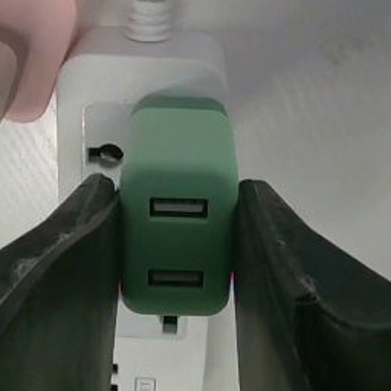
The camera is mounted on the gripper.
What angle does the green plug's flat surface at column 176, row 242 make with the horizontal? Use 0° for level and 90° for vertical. 11 degrees.
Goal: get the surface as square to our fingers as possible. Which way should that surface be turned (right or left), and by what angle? Turn it left by 5 degrees.
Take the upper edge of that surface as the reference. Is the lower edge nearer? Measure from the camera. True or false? False.
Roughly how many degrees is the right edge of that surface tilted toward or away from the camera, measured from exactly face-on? Away by 3 degrees.
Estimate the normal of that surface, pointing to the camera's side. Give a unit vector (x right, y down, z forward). x=0.08, y=0.31, z=-0.95
